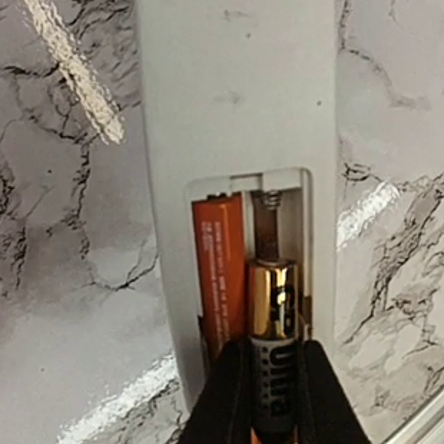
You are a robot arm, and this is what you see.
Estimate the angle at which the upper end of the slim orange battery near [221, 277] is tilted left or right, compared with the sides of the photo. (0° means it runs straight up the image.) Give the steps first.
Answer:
Ends: upper [219, 194]; lower [224, 359]
Result: Left by 2 deg.
